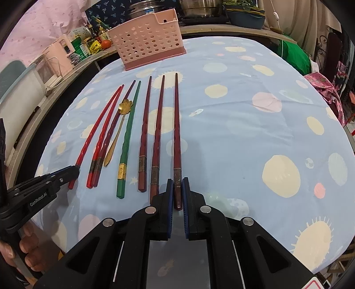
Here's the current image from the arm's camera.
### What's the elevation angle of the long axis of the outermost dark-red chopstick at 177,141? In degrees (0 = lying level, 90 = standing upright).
0 degrees.

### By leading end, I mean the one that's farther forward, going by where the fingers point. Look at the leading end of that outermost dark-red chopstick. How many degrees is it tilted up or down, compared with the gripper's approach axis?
Up by 42 degrees.

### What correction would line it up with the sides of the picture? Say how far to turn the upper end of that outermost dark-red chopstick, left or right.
Turn it right by 1 degree.

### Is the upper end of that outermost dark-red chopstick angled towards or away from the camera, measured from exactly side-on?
Away.

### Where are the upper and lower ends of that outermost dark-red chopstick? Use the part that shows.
176,73 and 178,210

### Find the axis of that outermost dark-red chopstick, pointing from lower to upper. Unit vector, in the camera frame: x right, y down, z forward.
(-0.01, -0.82, 0.57)

